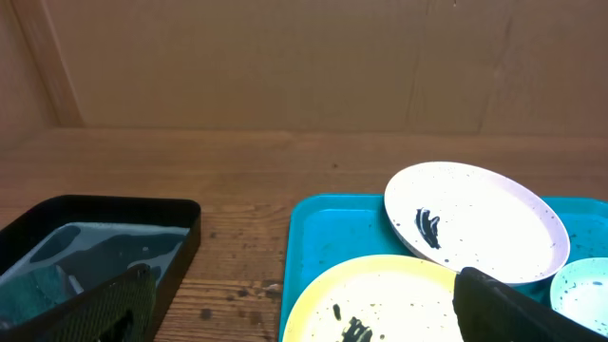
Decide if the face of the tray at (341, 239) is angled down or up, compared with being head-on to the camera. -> up
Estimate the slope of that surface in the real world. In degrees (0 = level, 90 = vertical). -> 2 degrees
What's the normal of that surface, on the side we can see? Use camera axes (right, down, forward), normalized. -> x=0.01, y=-0.85, z=-0.52
